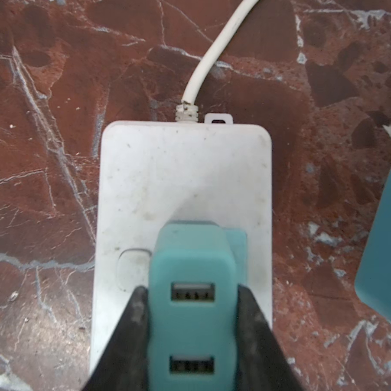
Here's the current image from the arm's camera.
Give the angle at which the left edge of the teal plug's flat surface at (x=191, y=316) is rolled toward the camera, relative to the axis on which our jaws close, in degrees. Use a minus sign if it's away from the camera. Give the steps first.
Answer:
Normal (right, down, forward): x=0.05, y=0.06, z=-1.00
Line between the fingertips: x=1.00, y=-0.01, z=0.04
Result: 1
